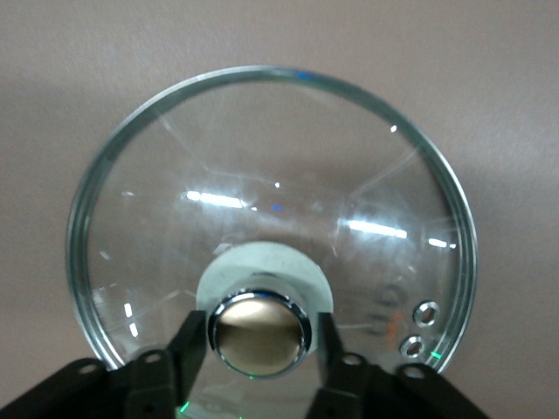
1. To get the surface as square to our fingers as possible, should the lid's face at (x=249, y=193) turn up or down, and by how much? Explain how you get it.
Normal (right, down, forward): [-0.05, 0.19, -0.98]
Fingers: [0.01, -0.08, 1.00]
Result: turn it up by 7 degrees
